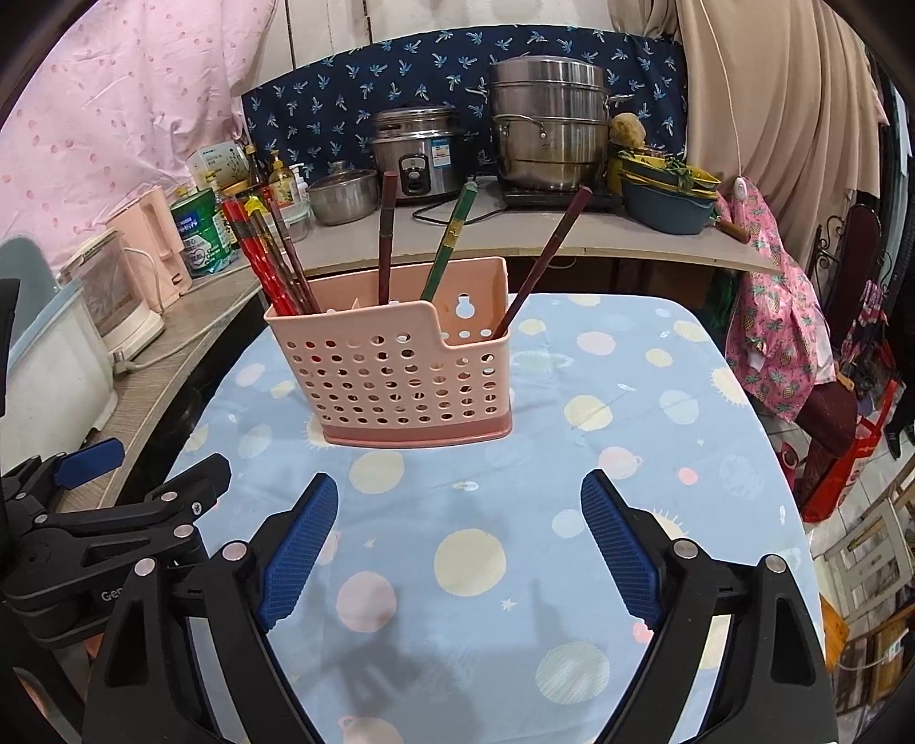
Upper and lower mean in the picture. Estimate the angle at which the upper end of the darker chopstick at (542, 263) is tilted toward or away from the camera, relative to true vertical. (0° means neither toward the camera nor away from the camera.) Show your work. Ends: upper (588, 187); lower (495, 339)
Axis, lower to upper (right, down, forward): [0.40, -0.69, -0.60]
Up: [-0.11, -0.75, -0.66]
Result: 7 degrees away
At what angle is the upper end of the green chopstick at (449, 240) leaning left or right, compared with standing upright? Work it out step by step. Ends: upper (473, 181); lower (425, 300)
Axis, lower to upper (right, down, forward): [0.35, -0.66, -0.66]
Up: [-0.11, -0.75, -0.66]
Result: 26 degrees right
